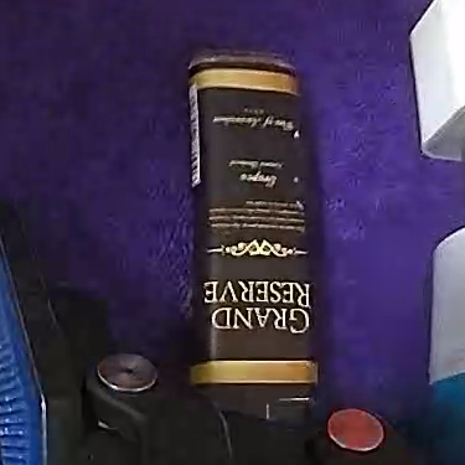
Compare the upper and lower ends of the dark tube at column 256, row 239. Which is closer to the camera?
Lower
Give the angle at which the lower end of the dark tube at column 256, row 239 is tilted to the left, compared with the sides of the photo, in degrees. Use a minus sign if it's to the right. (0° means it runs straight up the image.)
-1
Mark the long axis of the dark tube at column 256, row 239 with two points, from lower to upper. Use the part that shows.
column 252, row 427 and column 246, row 50
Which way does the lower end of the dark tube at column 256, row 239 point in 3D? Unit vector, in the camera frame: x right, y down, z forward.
(0.03, 0.95, -0.32)
